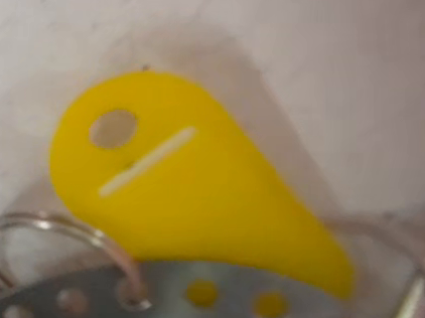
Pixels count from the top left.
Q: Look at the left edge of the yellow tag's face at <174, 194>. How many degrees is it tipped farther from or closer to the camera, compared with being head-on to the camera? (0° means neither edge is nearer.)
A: 11 degrees closer.
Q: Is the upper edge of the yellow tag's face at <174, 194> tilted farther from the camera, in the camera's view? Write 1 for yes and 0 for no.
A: 0
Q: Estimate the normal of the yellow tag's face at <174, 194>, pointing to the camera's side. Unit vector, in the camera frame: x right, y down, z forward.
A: (0.22, 0.40, -0.89)
